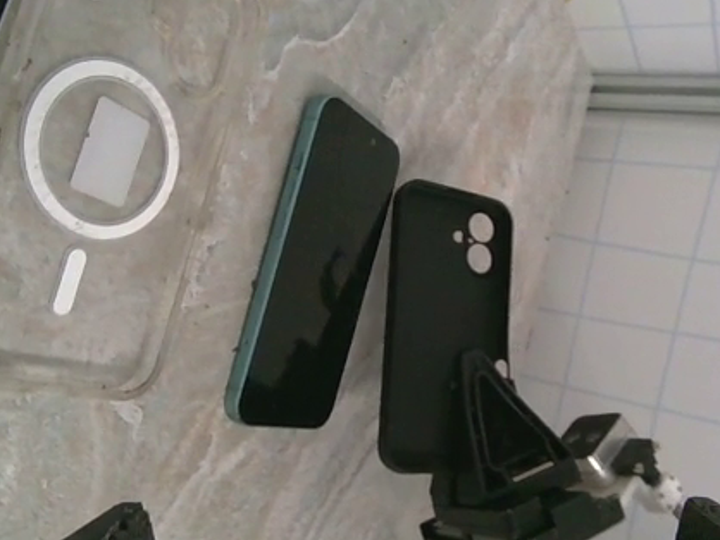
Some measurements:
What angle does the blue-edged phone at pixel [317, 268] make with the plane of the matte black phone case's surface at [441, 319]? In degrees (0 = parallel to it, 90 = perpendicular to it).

9 deg

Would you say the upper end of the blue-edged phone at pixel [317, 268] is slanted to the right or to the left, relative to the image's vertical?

right

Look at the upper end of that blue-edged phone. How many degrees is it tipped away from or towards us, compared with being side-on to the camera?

5 deg away

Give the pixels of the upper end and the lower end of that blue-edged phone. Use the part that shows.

[361, 105] and [274, 430]

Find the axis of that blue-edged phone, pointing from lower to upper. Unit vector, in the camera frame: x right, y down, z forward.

x=0.26, y=-0.96, z=0.09

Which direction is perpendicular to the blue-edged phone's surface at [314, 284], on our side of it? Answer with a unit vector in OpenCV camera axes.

x=0.81, y=0.16, z=-0.56

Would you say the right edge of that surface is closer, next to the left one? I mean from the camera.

no

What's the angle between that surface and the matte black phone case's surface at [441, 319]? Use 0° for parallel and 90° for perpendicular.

30 deg

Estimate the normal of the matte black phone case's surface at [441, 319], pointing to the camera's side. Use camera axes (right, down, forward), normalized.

x=0.49, y=-0.12, z=-0.86

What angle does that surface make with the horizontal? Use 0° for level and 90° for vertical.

31 deg

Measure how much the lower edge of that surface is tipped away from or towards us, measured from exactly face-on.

4 deg towards

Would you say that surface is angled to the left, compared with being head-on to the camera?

no

